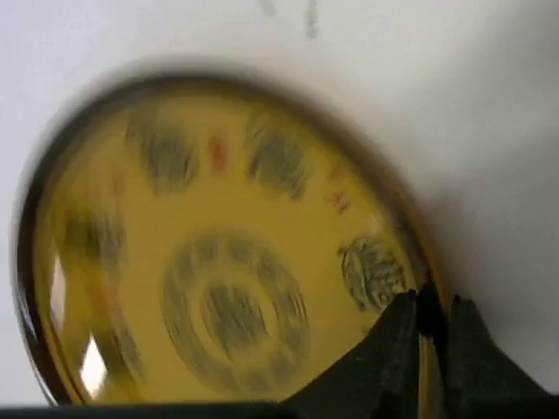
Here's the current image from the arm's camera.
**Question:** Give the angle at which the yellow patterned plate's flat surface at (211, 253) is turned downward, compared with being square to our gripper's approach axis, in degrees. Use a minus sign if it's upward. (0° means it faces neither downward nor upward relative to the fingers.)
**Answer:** -40

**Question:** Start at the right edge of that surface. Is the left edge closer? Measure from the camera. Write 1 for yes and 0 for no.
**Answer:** 0

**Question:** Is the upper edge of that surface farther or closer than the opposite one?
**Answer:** Closer

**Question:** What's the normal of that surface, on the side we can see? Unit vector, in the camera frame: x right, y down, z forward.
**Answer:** (-0.60, 0.12, -0.79)

